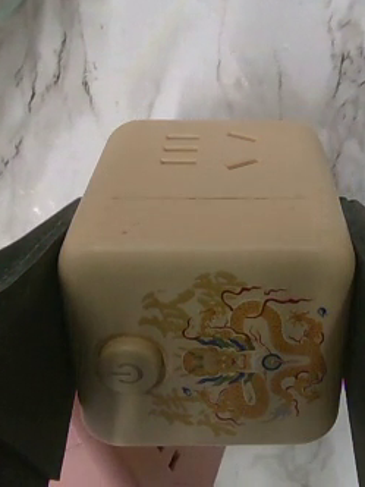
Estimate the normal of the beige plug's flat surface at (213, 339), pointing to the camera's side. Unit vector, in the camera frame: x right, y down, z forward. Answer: (-0.08, 0.58, -0.81)
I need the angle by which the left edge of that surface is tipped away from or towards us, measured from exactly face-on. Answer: away by 2°
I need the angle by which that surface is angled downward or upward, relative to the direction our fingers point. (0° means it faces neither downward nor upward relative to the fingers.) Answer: up by 25°
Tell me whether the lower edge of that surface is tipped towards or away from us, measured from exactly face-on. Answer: away
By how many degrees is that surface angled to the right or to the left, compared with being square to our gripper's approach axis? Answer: right by 1°
